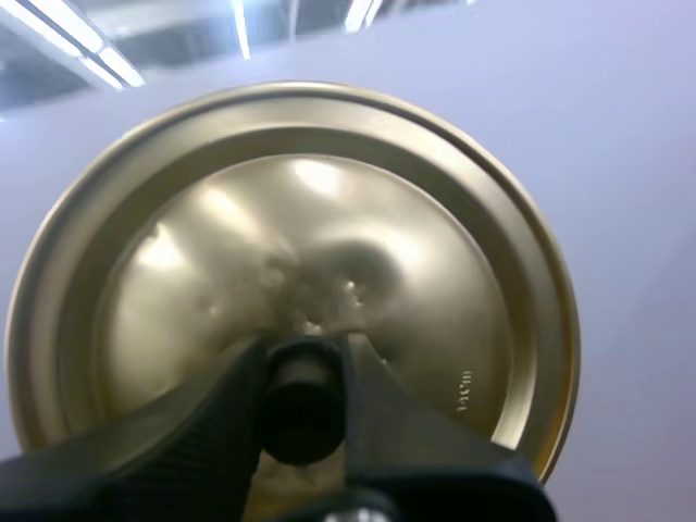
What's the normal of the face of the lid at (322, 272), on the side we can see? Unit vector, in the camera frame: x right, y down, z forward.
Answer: [0.01, 0.02, -1.00]
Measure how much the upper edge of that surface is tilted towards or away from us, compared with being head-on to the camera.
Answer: towards by 3 deg
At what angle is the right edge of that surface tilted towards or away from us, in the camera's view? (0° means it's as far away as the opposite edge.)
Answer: towards by 3 deg
